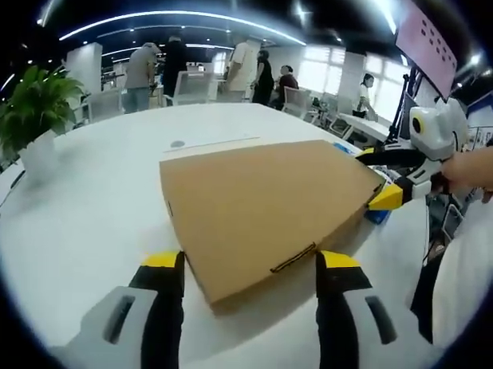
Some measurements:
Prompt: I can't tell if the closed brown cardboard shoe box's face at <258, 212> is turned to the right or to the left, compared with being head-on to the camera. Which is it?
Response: right

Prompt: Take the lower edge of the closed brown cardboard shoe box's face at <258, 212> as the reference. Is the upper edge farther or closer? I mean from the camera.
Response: farther

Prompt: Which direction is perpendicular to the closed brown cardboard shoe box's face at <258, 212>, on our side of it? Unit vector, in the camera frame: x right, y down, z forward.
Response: [0.14, -0.77, -0.63]

